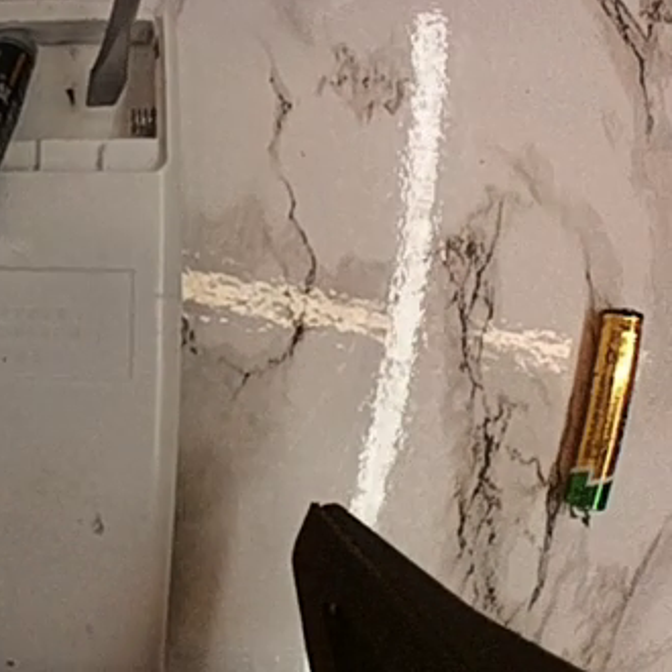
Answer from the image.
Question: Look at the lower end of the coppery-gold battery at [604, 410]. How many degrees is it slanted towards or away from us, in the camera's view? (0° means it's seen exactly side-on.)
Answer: 0°

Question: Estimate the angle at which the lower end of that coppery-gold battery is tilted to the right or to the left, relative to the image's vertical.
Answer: to the left by 10°

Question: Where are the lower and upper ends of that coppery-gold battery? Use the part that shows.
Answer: [582, 509] and [618, 309]

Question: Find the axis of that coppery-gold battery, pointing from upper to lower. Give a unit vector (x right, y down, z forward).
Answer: [-0.18, 0.98, -0.04]

